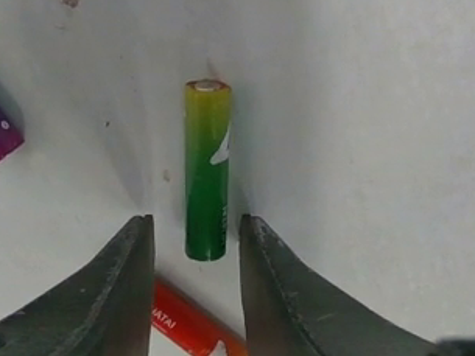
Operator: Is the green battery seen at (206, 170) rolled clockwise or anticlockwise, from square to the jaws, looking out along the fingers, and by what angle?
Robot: 2 degrees clockwise
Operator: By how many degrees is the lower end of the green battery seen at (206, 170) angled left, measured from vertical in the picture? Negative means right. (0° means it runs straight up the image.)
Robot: 1
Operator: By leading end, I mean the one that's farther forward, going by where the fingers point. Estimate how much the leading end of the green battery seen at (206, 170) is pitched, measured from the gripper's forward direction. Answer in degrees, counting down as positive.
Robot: -64
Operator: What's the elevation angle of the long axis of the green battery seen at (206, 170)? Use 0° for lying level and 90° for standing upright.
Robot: 0 degrees
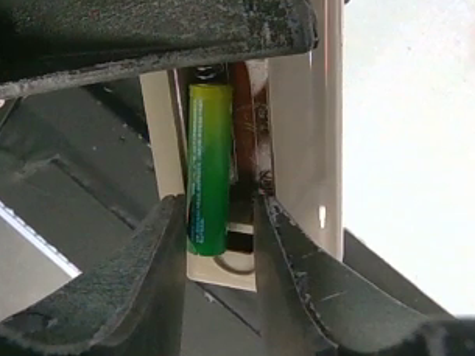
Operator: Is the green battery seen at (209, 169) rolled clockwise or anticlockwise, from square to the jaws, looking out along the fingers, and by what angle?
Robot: 4 degrees clockwise
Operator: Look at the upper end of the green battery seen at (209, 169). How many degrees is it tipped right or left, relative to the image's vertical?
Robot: 2 degrees right
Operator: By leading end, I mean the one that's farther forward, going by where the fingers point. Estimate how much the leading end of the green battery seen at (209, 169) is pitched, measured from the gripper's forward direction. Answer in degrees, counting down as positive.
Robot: -54
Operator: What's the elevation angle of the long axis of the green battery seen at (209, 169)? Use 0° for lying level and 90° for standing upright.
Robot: 1 degree
